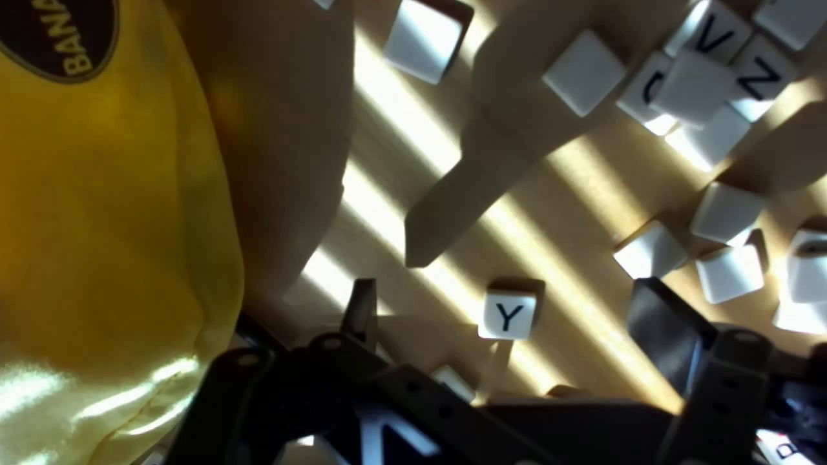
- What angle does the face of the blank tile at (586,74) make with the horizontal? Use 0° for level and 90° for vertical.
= 4°
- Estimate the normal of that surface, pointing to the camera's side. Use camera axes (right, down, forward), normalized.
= [-0.10, 0.38, -0.92]
